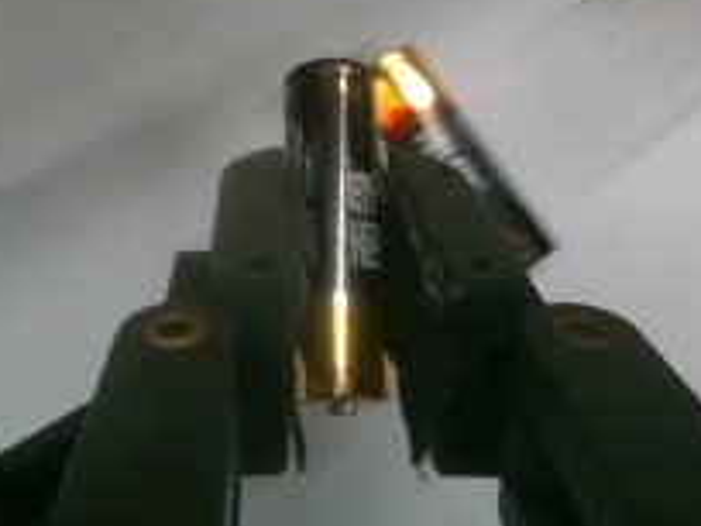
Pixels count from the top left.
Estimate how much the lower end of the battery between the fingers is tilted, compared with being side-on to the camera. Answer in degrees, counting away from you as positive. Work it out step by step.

Ends: lower 346,414; upper 330,59
Axis, upper to lower (right, down, forward): [0.04, 1.00, -0.07]
Result: -6

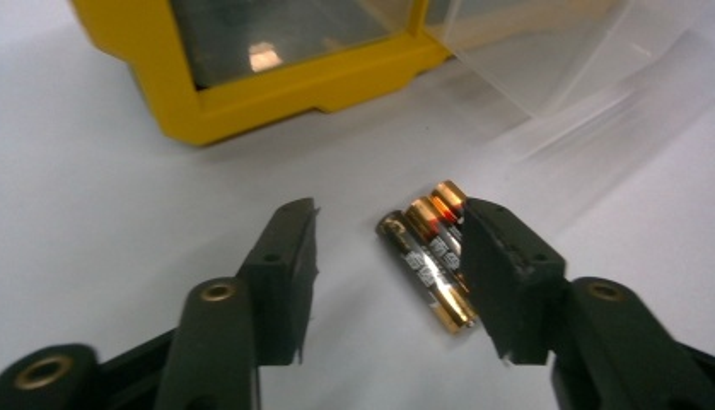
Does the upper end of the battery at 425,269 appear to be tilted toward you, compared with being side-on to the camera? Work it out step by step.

Ends: upper 386,215; lower 467,328
Axis, lower to upper (right, down, forward): [-0.49, -0.73, 0.47]
Result: no

